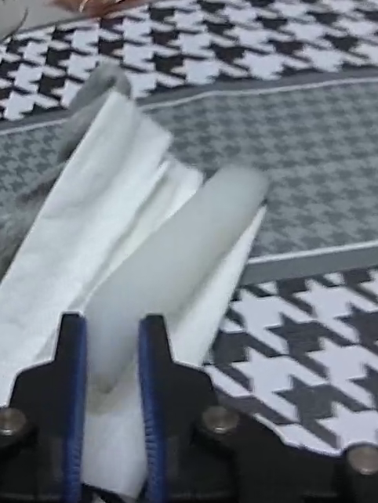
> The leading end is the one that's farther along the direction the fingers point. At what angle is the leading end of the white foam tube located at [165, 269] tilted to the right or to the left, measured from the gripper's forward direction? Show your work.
Ends: upper [254, 167]; lower [72, 367]
Axis, lower to upper (right, down, forward): (0.53, -0.60, 0.60)
Fingers: (-0.16, -0.35, 0.92)
Result: 42° right
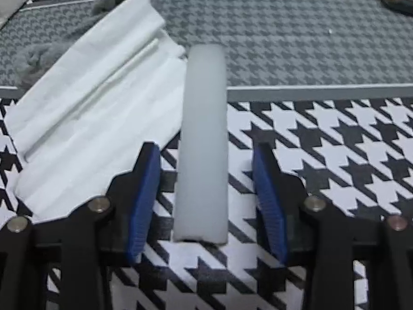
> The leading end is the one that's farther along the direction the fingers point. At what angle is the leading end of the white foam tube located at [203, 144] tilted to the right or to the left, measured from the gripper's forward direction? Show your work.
Ends: upper [208, 44]; lower [198, 243]
Axis, lower to upper (right, down, forward): (0.04, -0.92, 0.40)
Fingers: (0.00, -0.51, 0.86)
Result: 3° right
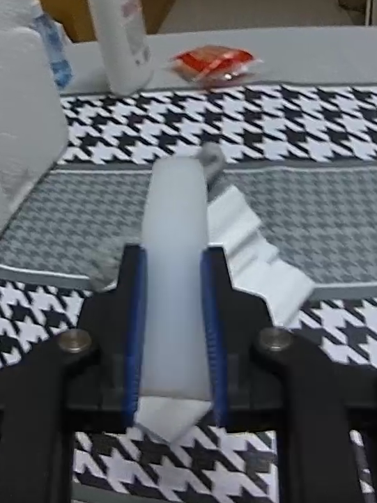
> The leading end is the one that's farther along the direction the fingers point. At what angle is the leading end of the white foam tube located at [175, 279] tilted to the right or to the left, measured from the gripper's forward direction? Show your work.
Ends: upper [175, 157]; lower [175, 400]
Axis, lower to upper (right, down, forward): (-0.02, -0.71, 0.71)
Fingers: (-0.04, -0.48, 0.88)
Result: 0°
